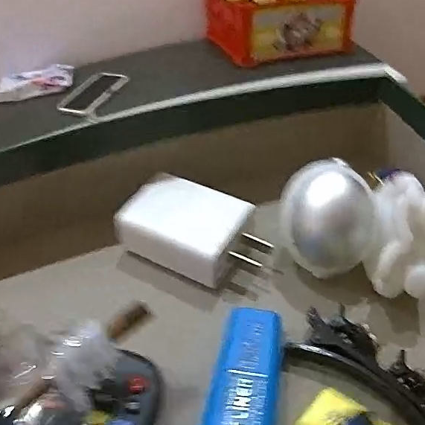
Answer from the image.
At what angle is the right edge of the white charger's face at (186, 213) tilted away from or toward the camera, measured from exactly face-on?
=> 4° toward the camera
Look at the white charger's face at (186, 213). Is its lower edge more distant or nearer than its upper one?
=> nearer
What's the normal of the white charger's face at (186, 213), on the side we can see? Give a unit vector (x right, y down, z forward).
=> [-0.01, -0.70, -0.71]
